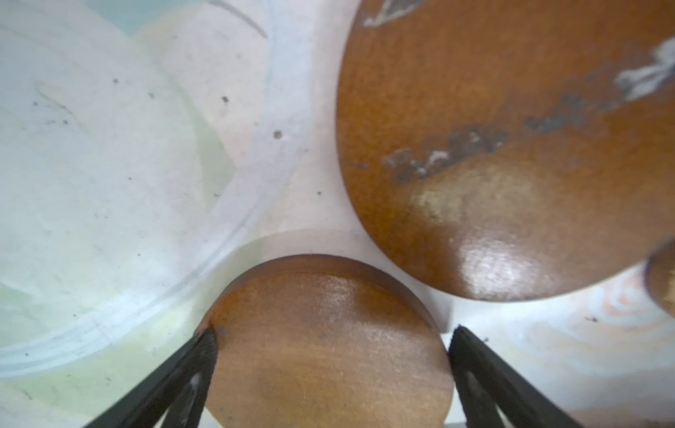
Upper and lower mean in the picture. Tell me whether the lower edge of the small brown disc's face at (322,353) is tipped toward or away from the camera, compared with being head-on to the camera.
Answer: away
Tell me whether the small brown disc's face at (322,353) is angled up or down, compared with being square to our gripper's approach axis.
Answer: up
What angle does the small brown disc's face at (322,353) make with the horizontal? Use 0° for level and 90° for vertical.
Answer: 2 degrees
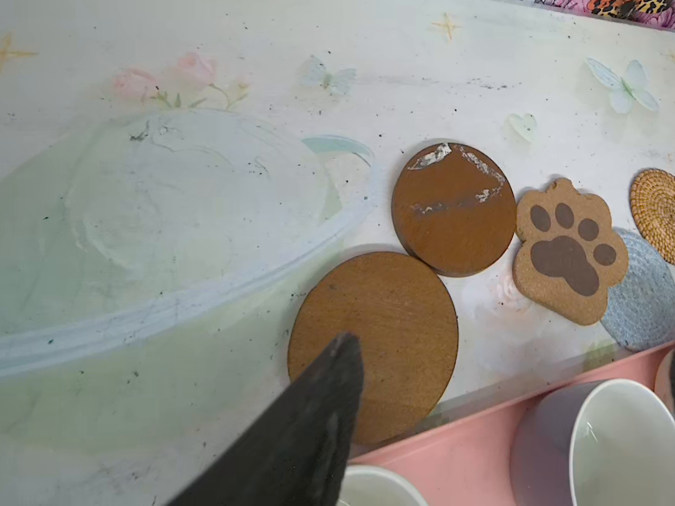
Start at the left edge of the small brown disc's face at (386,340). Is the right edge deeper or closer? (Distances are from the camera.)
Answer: deeper
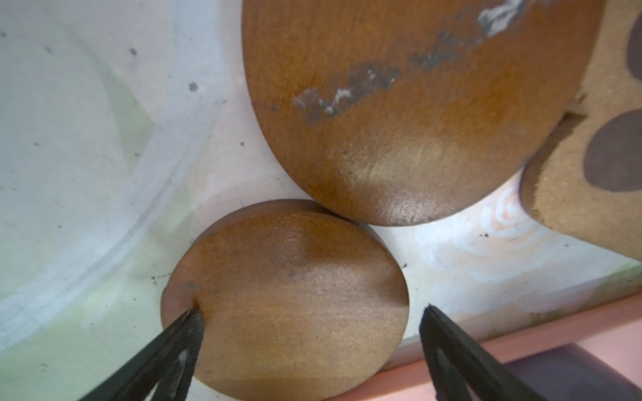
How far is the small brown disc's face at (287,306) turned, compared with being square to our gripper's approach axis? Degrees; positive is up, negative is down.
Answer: 5
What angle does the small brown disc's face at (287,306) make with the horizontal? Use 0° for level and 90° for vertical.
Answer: 1 degree
